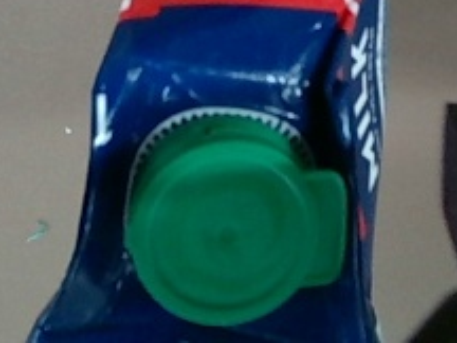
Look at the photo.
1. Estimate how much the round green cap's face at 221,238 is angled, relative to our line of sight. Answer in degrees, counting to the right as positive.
-3
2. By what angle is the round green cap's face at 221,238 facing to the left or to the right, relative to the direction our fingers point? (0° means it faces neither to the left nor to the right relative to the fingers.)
0 degrees
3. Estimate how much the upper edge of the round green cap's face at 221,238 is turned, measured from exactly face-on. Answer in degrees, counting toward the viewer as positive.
30
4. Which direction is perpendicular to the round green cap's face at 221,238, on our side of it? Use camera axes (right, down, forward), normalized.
[-0.03, 0.45, -0.89]
